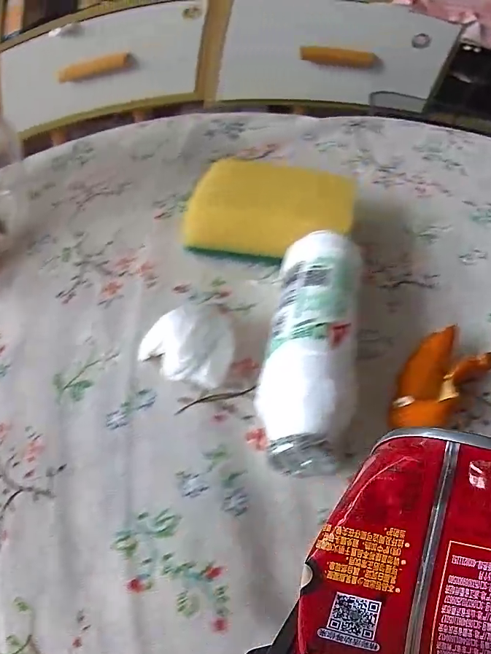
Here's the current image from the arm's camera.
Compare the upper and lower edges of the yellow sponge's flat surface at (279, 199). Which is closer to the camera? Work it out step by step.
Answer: Normal (right, down, forward): (0.02, -0.63, -0.78)
Result: The lower edge
